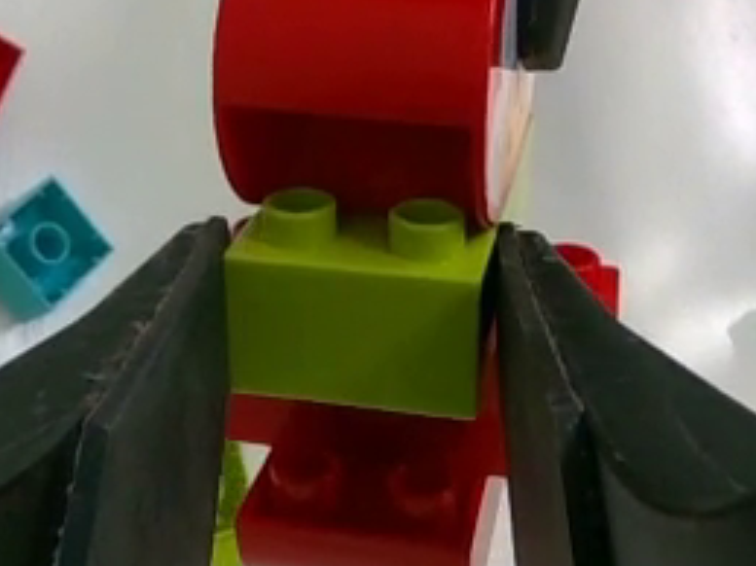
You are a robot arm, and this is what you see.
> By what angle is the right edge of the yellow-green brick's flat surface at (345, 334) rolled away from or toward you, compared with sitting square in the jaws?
8 deg toward
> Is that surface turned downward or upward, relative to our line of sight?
down
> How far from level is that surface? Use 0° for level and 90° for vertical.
71 deg
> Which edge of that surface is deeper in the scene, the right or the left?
left
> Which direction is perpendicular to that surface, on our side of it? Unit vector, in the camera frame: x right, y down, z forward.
[-0.15, 0.57, -0.80]
